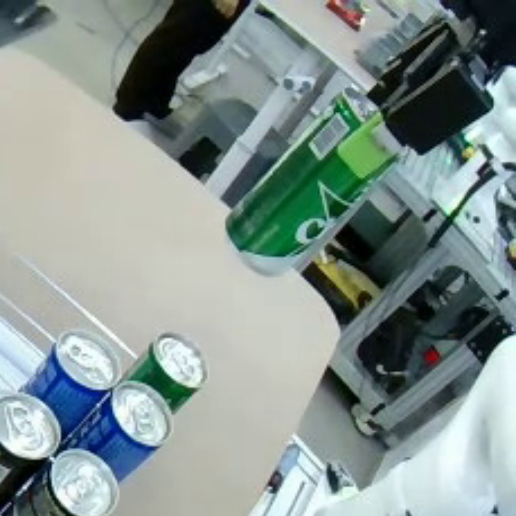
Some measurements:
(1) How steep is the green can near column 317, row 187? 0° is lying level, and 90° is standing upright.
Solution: 88°
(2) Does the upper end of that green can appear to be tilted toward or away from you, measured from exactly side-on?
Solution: toward
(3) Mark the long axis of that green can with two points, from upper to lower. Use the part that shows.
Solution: column 382, row 113 and column 249, row 262
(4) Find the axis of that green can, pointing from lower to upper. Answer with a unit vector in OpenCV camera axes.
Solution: (0.59, -0.61, -0.52)
